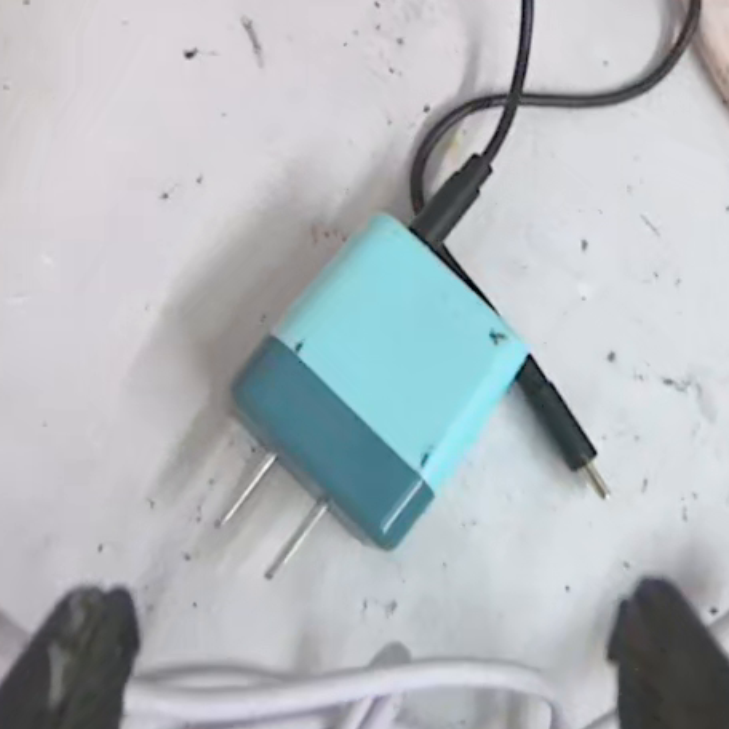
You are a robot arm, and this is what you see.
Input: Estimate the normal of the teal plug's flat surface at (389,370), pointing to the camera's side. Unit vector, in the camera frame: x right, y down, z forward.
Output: (0.17, -0.11, -0.98)
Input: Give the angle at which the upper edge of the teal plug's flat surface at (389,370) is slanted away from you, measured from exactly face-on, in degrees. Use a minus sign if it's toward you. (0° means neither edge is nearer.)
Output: 6
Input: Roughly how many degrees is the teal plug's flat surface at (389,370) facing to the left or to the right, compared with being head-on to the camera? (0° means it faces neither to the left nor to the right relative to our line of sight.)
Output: to the right by 11°
